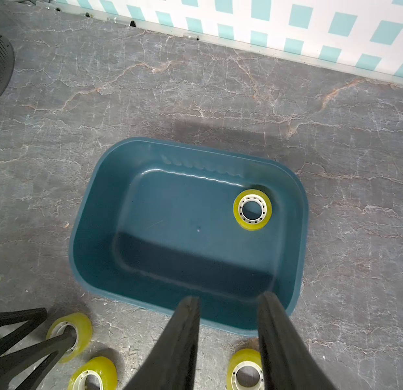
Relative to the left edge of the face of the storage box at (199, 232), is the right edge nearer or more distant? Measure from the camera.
nearer
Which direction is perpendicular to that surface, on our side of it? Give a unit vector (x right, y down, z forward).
[-0.20, -0.23, -0.95]
